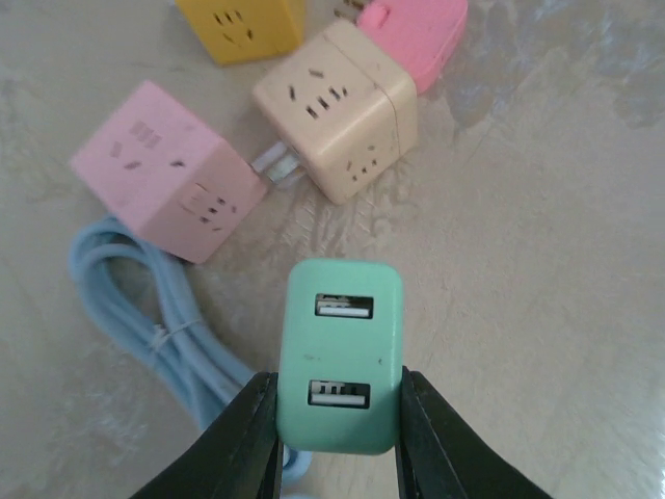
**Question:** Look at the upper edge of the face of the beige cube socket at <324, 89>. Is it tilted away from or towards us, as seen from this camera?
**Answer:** away

